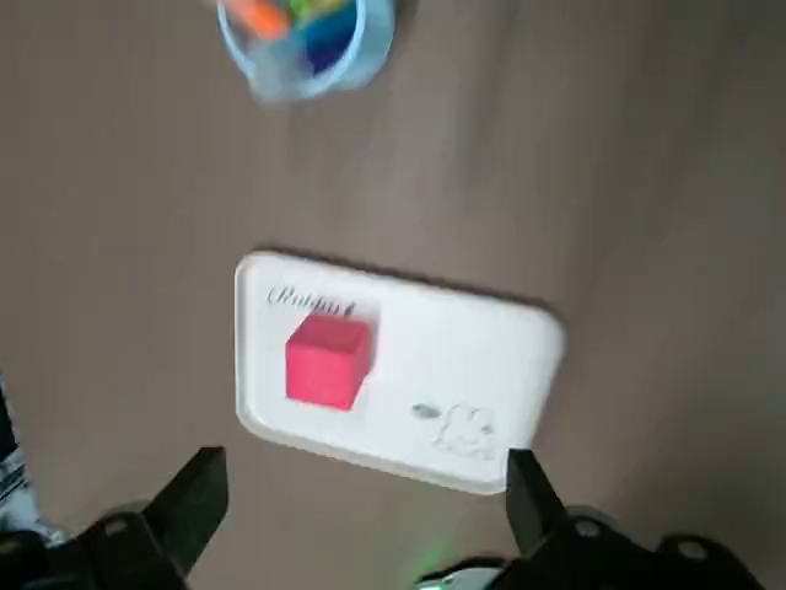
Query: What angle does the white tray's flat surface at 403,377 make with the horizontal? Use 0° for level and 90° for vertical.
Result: 1°.
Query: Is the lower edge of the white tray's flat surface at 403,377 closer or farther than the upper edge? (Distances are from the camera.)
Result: Farther.
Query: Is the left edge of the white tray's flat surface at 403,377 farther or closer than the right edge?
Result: Farther.
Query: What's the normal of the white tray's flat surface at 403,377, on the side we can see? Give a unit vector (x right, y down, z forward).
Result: x=-0.19, y=0.39, z=-0.90
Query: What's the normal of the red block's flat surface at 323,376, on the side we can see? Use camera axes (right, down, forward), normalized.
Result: x=-0.16, y=0.29, z=-0.94
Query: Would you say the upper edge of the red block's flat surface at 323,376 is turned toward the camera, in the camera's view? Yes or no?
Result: Yes.
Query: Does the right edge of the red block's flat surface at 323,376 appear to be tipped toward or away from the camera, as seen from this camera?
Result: Toward the camera.
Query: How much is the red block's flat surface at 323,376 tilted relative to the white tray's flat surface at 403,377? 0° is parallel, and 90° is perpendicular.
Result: 6°.
